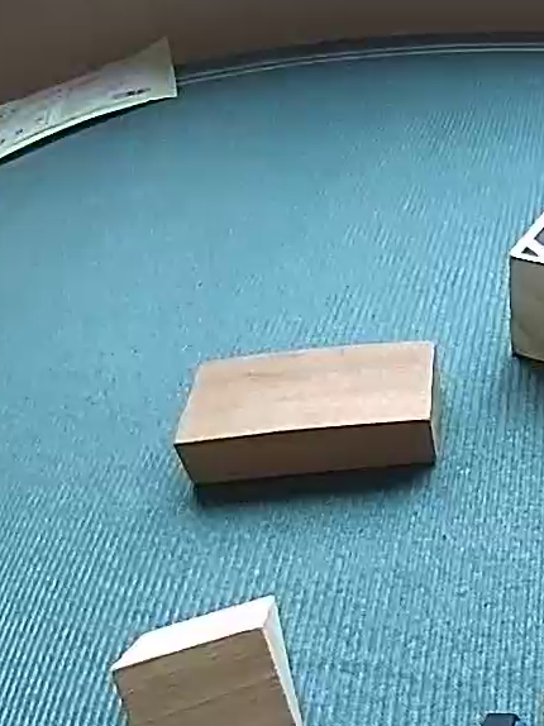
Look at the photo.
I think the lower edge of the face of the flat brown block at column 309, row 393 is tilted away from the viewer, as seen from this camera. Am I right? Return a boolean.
false
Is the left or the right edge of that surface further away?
the left edge
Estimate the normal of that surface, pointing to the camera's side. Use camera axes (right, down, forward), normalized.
x=-0.23, y=-0.75, z=-0.62
